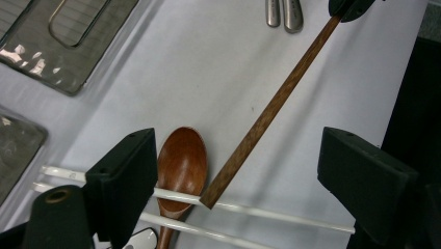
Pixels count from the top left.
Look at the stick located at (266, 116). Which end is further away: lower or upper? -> upper
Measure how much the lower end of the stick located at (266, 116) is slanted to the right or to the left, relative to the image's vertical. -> left by 35 deg
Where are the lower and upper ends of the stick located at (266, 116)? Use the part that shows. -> (204, 204) and (338, 15)
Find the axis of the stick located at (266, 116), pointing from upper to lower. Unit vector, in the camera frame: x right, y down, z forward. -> x=-0.59, y=0.75, z=-0.30
